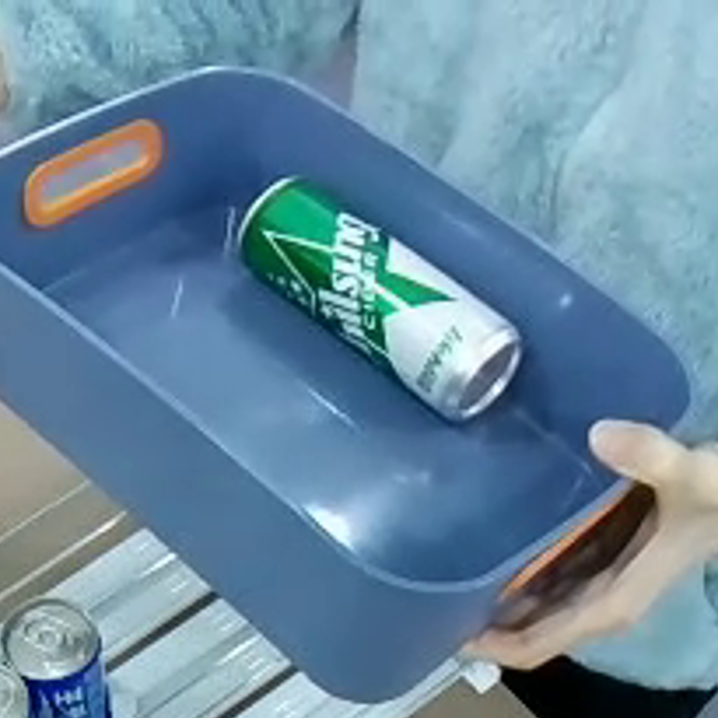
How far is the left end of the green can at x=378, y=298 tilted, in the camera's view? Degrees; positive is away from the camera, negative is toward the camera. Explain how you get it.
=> Ends: left x=248, y=210; right x=505, y=390
Axis, right to left (right, down, forward): (-0.73, -0.55, 0.40)
Result: 25
